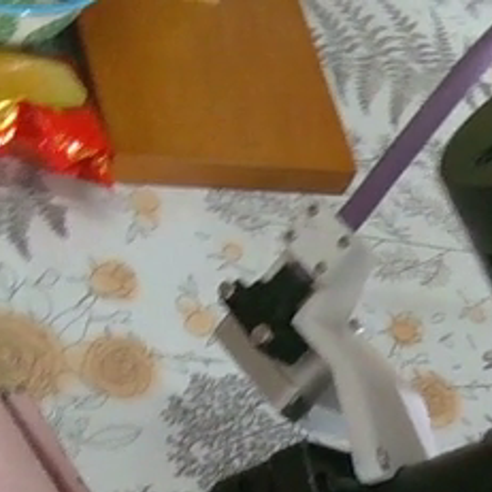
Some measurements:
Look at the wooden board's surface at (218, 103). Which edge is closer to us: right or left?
The left edge
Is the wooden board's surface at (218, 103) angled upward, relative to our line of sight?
Yes
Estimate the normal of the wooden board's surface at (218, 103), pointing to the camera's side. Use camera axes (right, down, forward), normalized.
(0.34, -0.56, -0.76)
